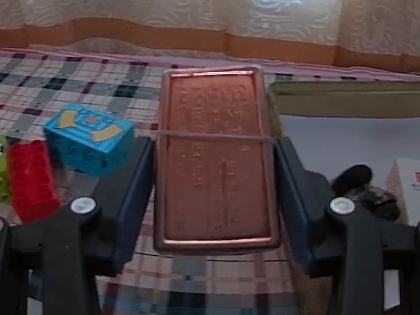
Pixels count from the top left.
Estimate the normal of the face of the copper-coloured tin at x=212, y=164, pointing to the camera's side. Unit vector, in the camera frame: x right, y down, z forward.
x=-0.02, y=-0.41, z=-0.91
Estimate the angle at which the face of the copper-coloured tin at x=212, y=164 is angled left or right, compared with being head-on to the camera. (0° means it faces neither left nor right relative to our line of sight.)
Left by 1 degree
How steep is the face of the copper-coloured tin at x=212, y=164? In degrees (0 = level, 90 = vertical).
21 degrees
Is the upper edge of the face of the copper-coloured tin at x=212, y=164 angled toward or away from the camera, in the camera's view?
Away
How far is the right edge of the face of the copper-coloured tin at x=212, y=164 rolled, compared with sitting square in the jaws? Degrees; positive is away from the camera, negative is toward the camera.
-1
